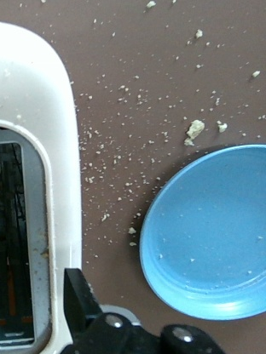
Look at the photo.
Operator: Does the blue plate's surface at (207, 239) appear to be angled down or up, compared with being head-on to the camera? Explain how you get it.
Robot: Normal (right, down, forward): [0.37, 0.33, -0.87]
Result: down
